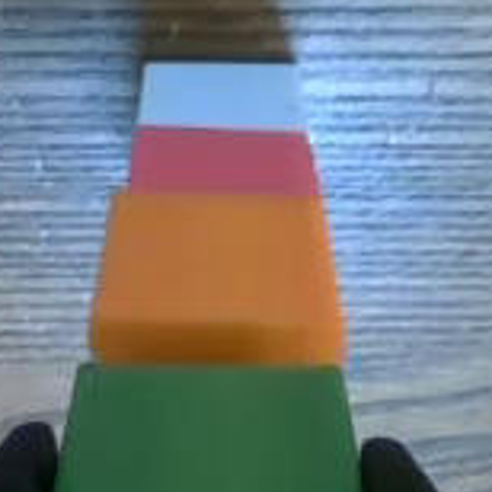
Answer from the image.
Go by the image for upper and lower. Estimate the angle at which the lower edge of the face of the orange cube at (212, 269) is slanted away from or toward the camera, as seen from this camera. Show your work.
Normal (right, down, forward): [0.06, -0.80, -0.60]
Result: Toward the camera by 51°.
